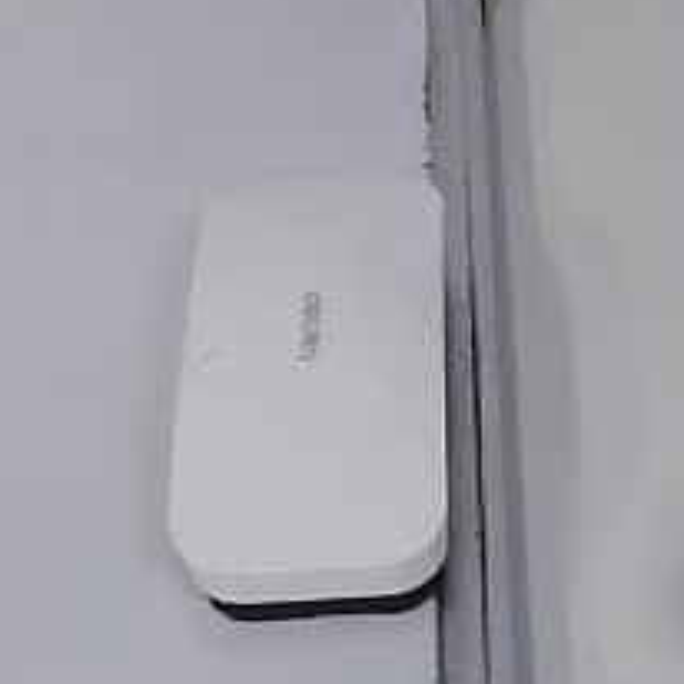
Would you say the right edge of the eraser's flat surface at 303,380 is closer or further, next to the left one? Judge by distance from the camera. Closer.
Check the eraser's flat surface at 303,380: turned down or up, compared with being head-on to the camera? Up.
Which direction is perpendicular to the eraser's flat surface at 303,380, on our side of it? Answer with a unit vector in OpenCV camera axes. [-0.12, -0.75, -0.65]
